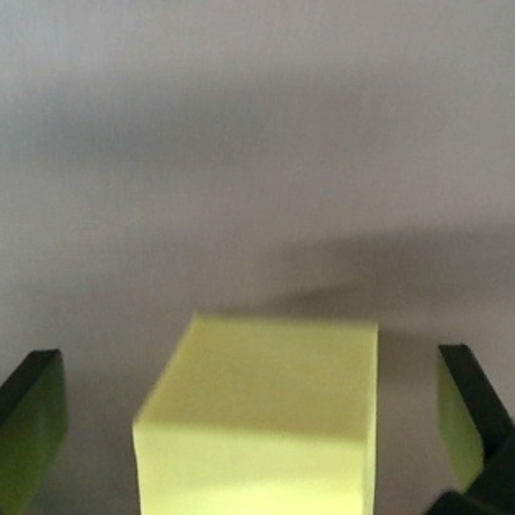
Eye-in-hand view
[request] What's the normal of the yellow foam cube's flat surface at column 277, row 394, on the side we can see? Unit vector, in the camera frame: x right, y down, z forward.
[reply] [-0.01, -0.96, -0.29]
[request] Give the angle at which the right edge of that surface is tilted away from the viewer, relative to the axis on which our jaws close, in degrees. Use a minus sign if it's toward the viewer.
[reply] 1
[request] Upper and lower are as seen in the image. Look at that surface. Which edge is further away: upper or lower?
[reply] Upper
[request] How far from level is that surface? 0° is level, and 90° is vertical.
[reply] 83°
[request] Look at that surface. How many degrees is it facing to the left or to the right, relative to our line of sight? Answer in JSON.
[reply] {"direction": "none", "degrees": 0}
